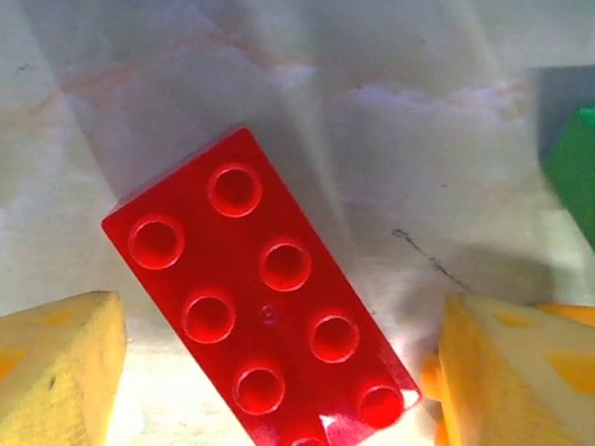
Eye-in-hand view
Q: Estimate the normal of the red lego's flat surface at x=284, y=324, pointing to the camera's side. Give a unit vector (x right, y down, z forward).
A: (0.16, 0.22, -0.96)
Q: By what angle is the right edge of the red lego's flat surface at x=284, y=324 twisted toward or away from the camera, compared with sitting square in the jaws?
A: 8 deg away from the camera.
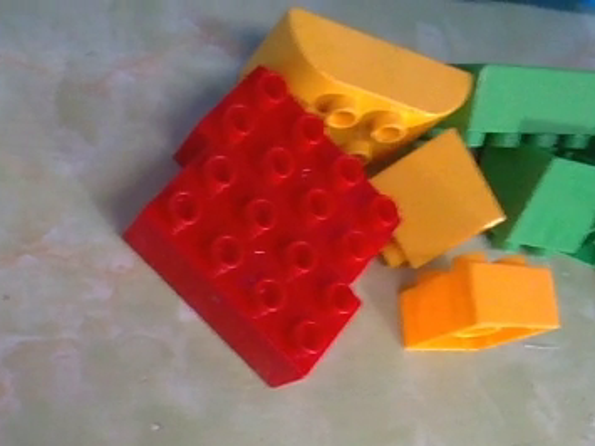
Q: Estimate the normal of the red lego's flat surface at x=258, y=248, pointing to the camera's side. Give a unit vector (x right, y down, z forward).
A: (0.50, -0.37, -0.79)
